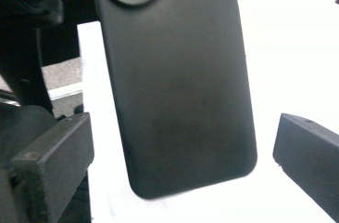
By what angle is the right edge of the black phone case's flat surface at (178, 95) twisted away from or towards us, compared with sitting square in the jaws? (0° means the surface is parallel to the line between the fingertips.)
6 degrees away from us
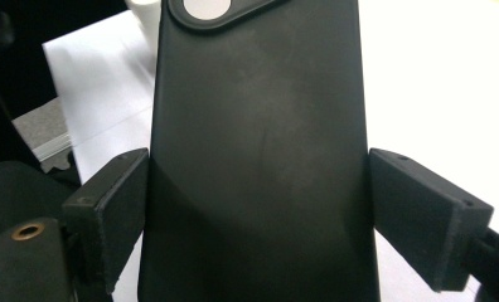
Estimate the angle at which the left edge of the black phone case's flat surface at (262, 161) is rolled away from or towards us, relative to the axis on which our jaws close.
1 degree away from us
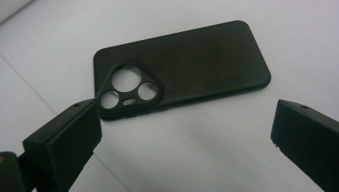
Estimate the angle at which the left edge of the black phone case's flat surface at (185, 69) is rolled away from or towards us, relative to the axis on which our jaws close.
4 degrees away from us
